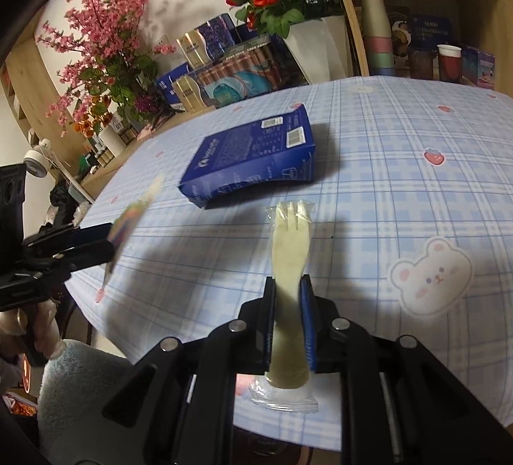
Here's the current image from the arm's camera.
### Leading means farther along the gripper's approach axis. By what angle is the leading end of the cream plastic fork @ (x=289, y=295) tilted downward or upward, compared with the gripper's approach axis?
44 degrees upward

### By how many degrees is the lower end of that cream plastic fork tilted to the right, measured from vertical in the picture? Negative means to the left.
-1

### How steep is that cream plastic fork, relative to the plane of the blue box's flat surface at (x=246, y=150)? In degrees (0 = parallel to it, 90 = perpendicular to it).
8 degrees

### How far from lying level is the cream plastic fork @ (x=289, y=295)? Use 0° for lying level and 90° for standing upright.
6 degrees

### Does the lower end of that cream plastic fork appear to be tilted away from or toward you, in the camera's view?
toward me

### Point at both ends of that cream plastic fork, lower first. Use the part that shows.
(x=287, y=388) and (x=292, y=200)

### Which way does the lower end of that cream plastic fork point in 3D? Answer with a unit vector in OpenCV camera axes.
[-0.10, 0.86, -0.50]

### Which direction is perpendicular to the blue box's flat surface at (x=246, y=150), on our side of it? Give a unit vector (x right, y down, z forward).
[-0.36, -0.61, -0.71]

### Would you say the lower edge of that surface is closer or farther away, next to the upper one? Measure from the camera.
closer

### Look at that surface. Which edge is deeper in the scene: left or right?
the left edge

